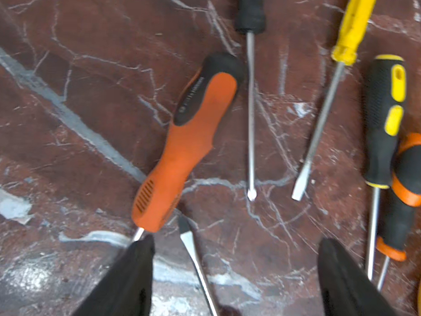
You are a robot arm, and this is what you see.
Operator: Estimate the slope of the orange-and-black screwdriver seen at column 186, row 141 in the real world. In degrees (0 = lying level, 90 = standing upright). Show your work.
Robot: Ends: upper column 228, row 53; lower column 137, row 242
Axis, lower to upper (right, down, forward): [0.45, -0.87, -0.21]
Up: [0.17, 0.16, -0.97]
Result: 8°
